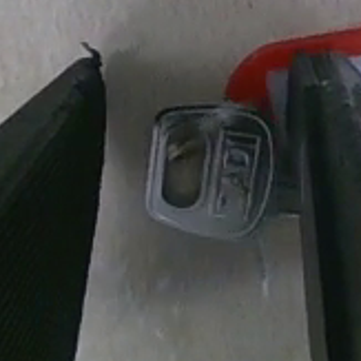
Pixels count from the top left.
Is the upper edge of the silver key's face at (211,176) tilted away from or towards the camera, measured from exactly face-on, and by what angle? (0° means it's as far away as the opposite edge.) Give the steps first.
Normal (right, down, forward): [-0.09, 0.40, -0.91]
Result: Towards the camera by 24°

